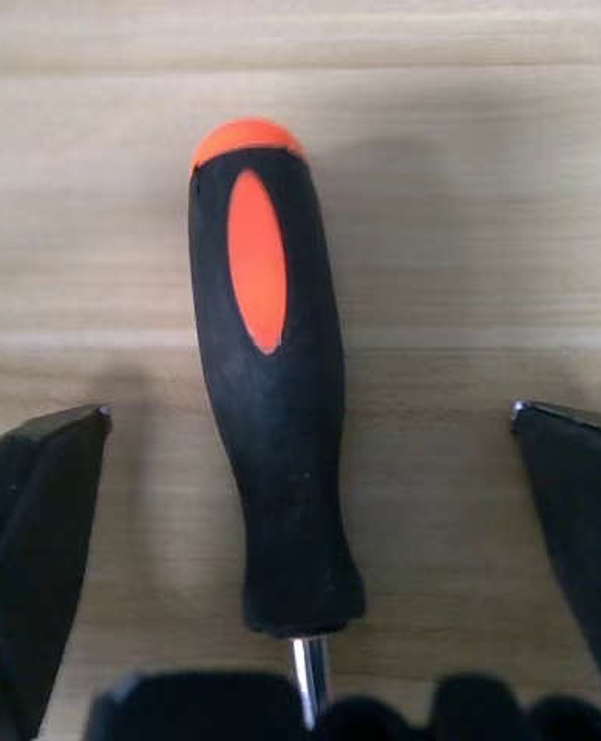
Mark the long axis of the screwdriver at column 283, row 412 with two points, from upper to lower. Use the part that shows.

column 244, row 118 and column 323, row 725

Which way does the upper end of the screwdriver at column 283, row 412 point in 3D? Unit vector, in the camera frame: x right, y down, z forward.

(-0.13, -0.98, 0.17)

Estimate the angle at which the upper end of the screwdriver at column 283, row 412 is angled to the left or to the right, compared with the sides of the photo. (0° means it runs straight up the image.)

left by 7 degrees

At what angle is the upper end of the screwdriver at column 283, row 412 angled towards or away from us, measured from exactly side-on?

away by 7 degrees

